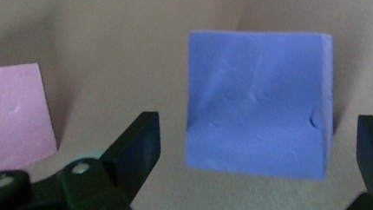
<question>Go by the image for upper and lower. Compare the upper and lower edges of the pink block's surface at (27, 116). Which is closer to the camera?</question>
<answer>the lower edge</answer>
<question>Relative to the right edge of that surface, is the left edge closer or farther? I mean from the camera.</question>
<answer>closer</answer>
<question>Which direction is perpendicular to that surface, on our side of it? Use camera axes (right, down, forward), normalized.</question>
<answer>[0.82, -0.23, -0.53]</answer>
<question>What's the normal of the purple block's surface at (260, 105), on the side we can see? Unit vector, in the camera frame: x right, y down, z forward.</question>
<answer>[-0.45, 0.19, -0.87]</answer>
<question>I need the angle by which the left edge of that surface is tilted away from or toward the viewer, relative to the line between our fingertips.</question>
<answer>away from the viewer by 11 deg</answer>
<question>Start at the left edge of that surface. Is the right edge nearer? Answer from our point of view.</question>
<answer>yes</answer>
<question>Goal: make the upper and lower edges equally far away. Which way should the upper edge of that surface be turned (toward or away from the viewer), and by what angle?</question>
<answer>turn it away from the viewer by 12 deg</answer>
